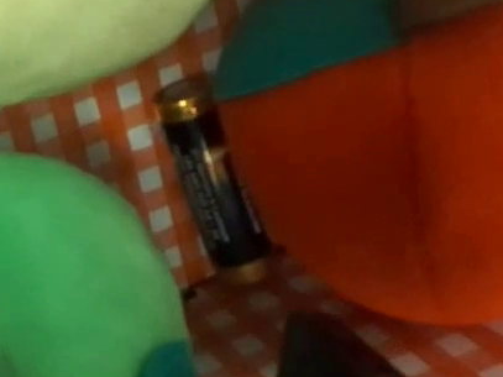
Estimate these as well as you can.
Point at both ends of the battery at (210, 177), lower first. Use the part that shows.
(244, 275) and (176, 81)
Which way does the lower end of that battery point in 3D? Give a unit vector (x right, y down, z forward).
[0.27, 0.87, 0.41]
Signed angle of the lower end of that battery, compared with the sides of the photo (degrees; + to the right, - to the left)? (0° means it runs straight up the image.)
19
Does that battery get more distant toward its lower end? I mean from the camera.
yes
